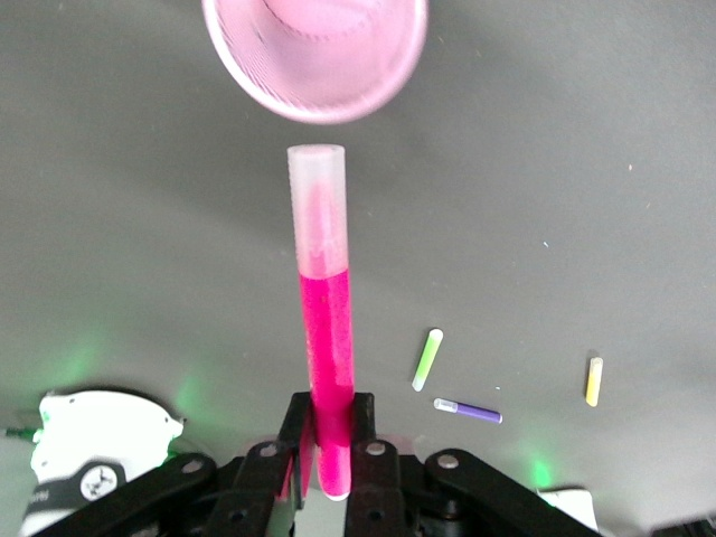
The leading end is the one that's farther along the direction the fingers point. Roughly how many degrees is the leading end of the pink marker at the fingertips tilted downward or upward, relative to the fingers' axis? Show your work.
Ends: lower (340, 499); upper (316, 145)
Axis, upper to lower (right, down, forward): [0.04, 0.93, 0.36]
Fingers: [0.01, -0.08, 1.00]
Result: 73 degrees down

